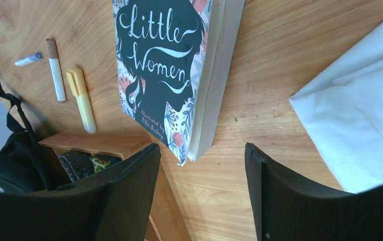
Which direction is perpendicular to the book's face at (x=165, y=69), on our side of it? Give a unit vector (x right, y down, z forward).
(-0.71, 0.34, -0.61)

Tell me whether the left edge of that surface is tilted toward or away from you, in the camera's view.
away

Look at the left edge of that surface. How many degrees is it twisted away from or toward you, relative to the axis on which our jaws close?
away by 41 deg

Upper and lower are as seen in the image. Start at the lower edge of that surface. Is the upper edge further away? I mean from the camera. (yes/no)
no

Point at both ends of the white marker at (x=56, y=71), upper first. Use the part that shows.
(x=50, y=39) and (x=62, y=101)

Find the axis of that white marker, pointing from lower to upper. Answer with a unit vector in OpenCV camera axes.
(0.21, -0.75, -0.63)

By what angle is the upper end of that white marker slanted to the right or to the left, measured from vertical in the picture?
left by 11 deg

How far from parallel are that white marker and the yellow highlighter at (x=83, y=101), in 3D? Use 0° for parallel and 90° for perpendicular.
12 deg

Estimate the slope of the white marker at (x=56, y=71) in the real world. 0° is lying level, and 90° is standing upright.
0 deg

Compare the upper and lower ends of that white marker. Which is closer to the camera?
upper

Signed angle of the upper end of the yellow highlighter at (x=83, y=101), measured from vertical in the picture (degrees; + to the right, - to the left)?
-16

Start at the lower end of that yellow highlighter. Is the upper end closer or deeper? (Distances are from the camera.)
closer

